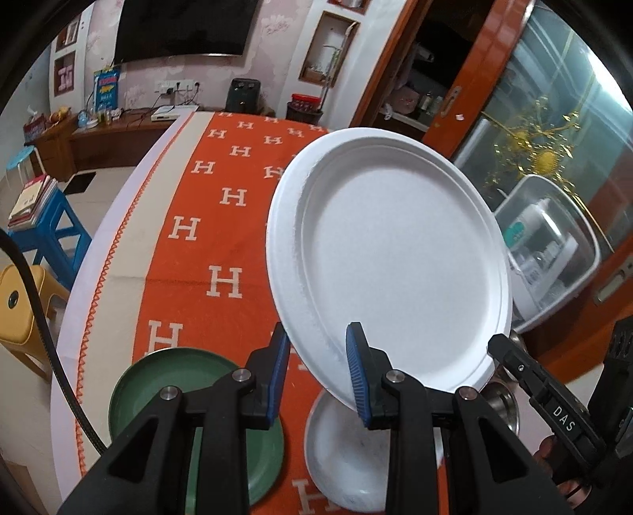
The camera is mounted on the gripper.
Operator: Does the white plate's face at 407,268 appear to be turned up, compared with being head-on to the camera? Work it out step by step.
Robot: Normal (right, down, forward): [0.27, -0.31, -0.91]
Result: yep
